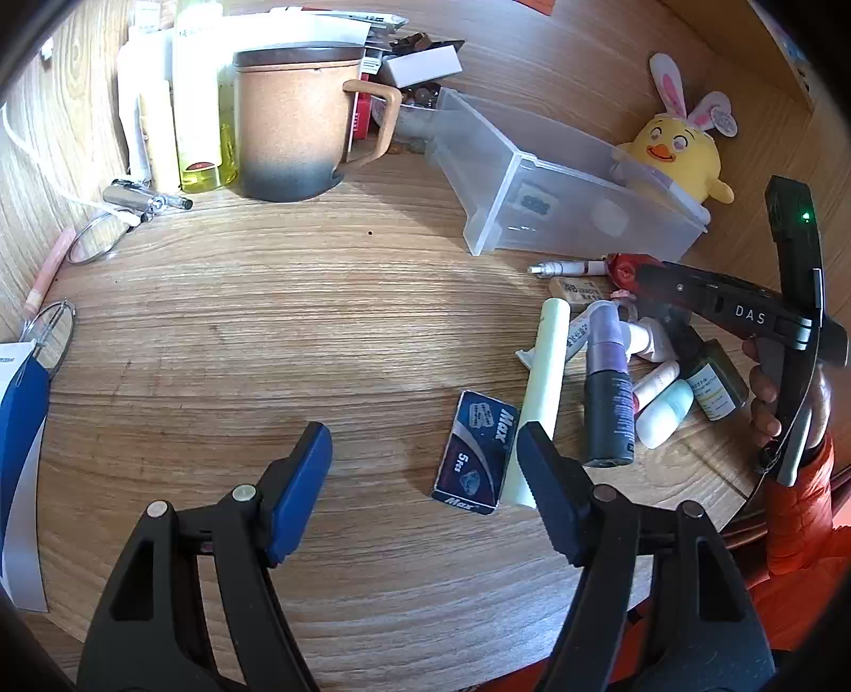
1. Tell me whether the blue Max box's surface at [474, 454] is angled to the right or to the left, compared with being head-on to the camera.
Right.
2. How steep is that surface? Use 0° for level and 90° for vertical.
1 deg.
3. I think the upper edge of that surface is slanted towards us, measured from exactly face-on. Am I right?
No.
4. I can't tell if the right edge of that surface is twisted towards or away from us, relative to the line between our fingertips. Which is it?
Away.
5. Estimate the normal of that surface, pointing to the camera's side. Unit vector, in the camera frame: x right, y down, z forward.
(0.20, -0.55, -0.81)
